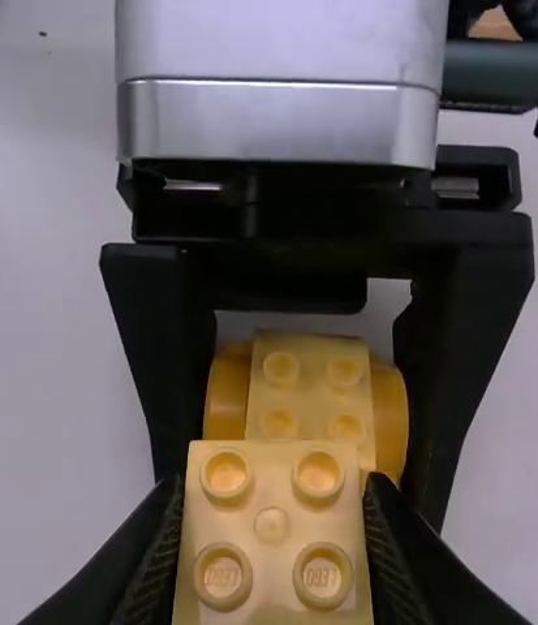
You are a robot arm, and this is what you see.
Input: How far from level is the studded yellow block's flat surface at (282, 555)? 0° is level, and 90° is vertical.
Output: 9 deg
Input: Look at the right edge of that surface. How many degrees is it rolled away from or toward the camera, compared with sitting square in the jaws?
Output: toward by 2 deg
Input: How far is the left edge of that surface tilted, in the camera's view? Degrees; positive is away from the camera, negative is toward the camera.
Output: 2
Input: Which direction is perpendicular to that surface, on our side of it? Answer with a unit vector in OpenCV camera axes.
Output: (-0.06, -0.54, -0.84)
